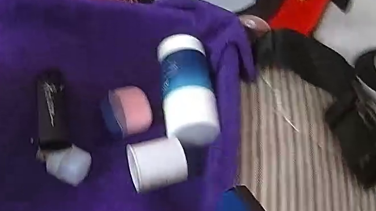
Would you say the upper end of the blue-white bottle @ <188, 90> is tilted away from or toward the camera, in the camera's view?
away from the camera
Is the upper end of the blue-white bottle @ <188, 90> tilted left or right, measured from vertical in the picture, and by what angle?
9° left
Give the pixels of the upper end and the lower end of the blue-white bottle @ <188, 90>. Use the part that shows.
<178, 34> and <196, 147>
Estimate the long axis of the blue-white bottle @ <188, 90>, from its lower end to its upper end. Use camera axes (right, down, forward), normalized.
[-0.13, -0.86, 0.50]
